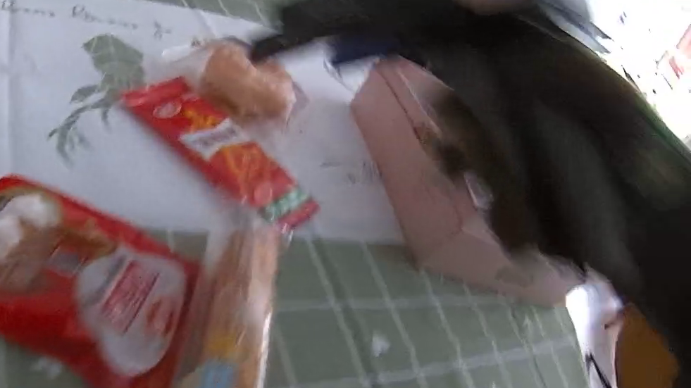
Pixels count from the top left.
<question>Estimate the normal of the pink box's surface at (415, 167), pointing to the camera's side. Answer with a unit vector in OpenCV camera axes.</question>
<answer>[-0.78, -0.27, -0.56]</answer>
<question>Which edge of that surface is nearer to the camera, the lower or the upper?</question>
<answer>The lower edge</answer>
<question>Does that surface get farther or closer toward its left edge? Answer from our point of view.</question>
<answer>Farther</answer>
